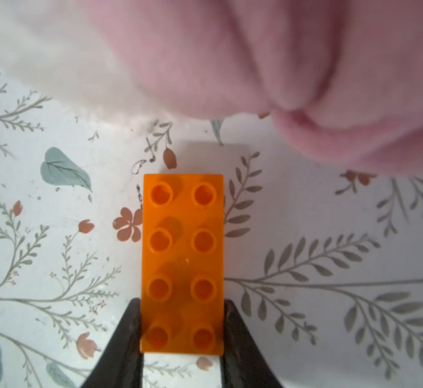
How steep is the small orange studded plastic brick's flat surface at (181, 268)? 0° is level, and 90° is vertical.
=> 6°.
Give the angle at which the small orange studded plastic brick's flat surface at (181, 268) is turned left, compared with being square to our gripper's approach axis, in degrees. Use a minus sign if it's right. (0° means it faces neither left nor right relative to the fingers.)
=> 3
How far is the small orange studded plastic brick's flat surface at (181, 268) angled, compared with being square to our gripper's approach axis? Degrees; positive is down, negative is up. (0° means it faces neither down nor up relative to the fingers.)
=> -32
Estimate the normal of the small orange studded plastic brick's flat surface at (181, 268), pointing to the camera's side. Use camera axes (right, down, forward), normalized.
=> [0.08, -0.08, -0.99]
